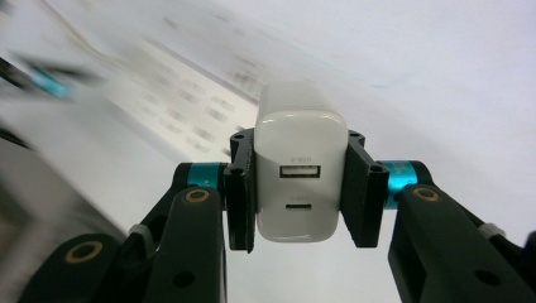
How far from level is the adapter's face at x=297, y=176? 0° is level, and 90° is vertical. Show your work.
Normal (right, down, forward): (0.00, 0.34, -0.94)
Up: (-0.27, -0.13, -0.95)
Result: 32 degrees

